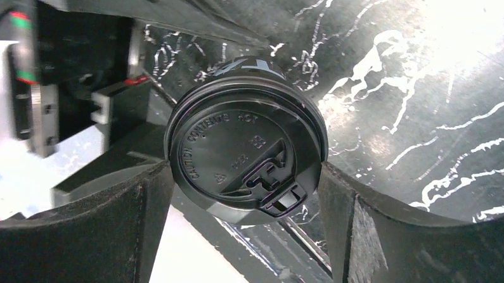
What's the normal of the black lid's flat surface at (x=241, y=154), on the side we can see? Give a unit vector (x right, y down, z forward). [-0.09, 0.40, -0.91]
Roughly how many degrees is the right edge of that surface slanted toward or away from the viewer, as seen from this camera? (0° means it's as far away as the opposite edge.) 8° toward
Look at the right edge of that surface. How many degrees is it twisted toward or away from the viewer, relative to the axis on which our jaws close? 5° toward
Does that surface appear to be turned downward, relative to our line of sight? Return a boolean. True
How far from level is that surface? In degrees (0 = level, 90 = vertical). 16°
